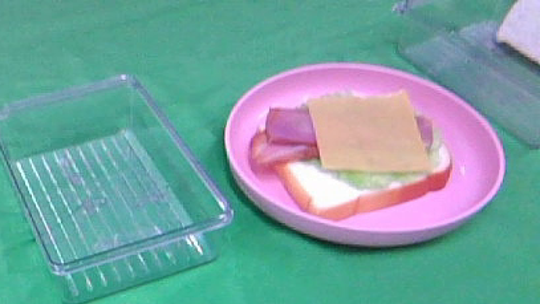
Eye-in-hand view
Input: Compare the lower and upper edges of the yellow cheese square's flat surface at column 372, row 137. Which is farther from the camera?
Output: Upper
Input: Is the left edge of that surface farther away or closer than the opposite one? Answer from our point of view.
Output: Closer
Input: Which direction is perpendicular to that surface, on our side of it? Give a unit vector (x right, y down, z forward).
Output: (0.15, -0.69, -0.71)
